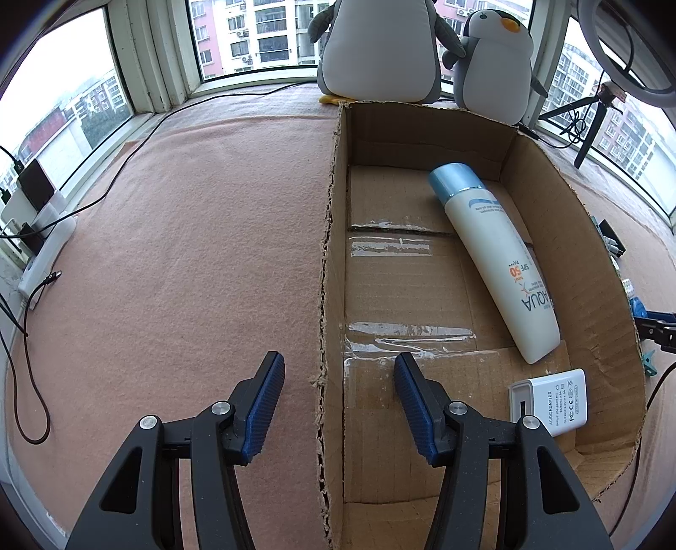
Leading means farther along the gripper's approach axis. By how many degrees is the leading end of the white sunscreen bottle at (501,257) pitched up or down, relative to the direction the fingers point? 54° up
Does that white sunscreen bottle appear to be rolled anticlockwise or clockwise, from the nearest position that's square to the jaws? Anticlockwise
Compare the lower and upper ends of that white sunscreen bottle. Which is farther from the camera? Upper
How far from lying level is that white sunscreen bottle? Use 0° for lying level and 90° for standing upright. 8°
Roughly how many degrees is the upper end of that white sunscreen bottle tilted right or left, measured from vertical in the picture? 27° left
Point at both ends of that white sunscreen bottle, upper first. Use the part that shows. (443,163) and (542,358)
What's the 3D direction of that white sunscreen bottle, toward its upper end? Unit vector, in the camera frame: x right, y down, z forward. x=-0.29, y=-0.88, z=0.39
